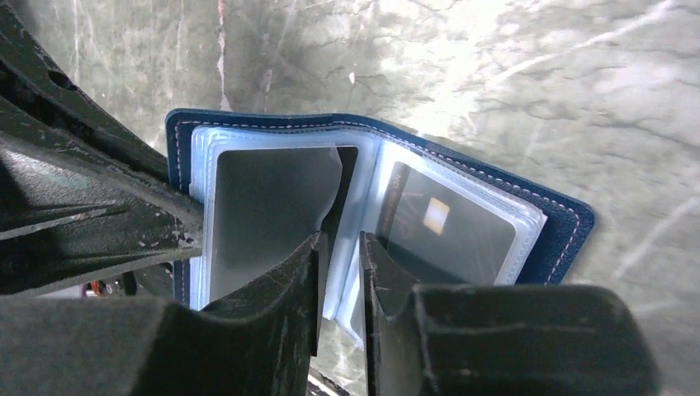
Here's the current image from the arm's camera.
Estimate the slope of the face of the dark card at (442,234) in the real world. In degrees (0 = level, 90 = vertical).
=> 5°
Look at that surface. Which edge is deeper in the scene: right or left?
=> left
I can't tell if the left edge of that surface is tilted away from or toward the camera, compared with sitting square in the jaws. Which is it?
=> away
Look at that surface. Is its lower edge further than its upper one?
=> yes
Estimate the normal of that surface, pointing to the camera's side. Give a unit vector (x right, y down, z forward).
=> x=-0.64, y=0.19, z=-0.75
